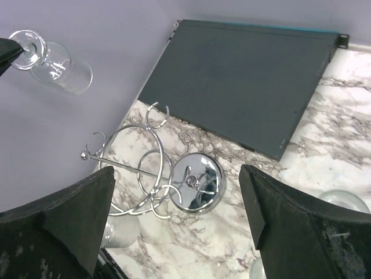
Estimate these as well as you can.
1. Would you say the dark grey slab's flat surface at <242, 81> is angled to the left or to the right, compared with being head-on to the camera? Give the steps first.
Normal (right, down, forward): [-0.49, -0.32, -0.81]
Result: to the left
